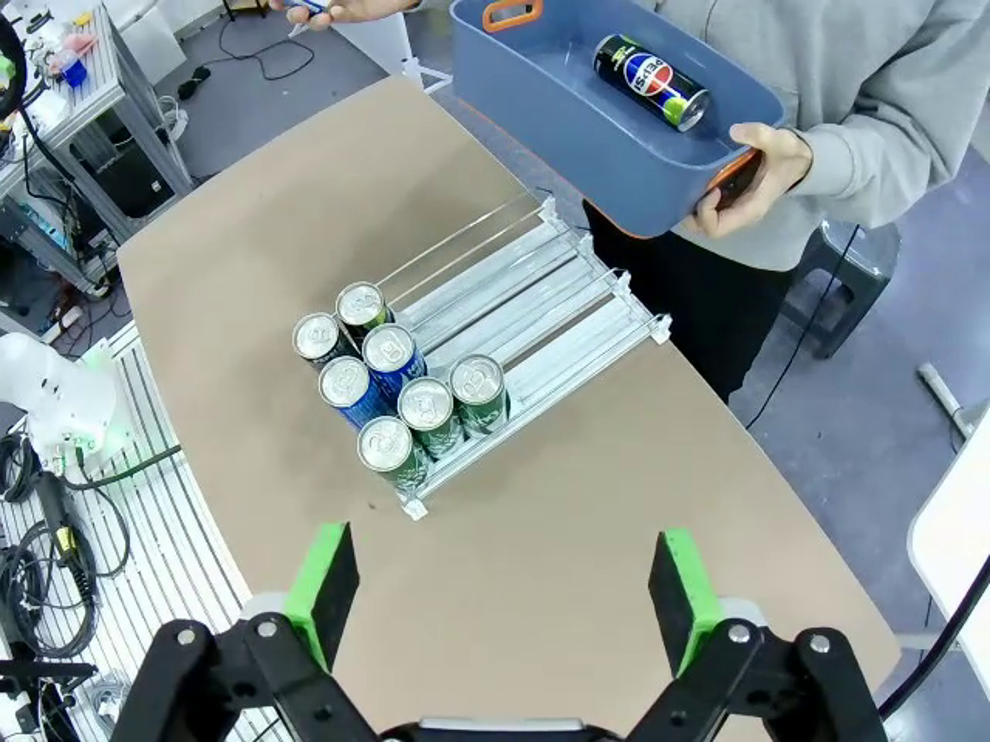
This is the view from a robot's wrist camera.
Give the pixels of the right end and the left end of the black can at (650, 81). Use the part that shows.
(701, 118) and (597, 46)

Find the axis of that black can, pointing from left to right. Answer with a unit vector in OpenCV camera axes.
x=0.63, y=0.72, z=-0.30

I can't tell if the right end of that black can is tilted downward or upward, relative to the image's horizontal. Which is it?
downward

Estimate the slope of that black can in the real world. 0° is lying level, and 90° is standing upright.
1°

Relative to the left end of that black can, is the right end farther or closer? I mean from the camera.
closer

